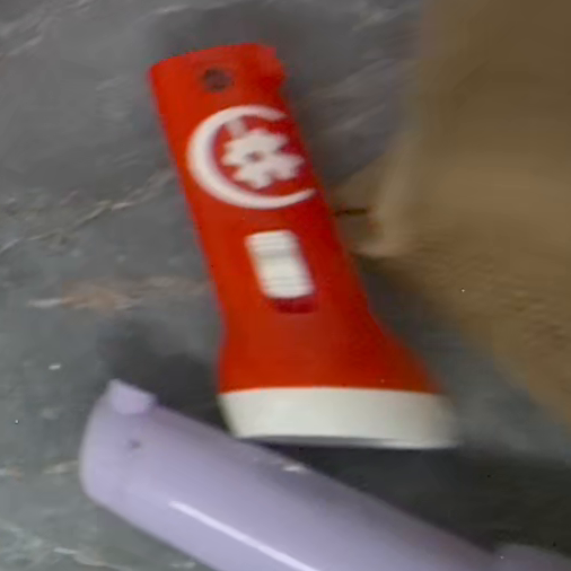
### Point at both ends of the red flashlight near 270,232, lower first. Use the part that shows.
353,446 and 201,50

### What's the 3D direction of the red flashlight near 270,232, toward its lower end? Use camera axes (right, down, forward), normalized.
(0.21, 0.95, -0.22)

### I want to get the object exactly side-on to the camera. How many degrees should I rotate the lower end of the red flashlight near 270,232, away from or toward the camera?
Turn it away from the camera by 16 degrees

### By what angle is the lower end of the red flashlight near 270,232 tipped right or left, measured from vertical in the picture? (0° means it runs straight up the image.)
Right by 21 degrees

